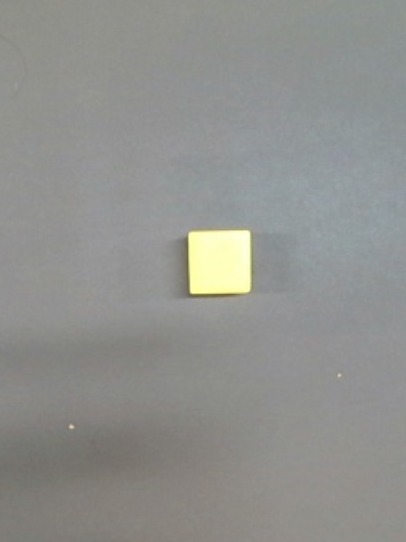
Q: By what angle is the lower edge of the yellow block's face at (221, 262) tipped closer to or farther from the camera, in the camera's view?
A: 0°
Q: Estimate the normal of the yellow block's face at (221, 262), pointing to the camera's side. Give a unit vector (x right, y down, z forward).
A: x=-0.01, y=0.01, z=-1.00
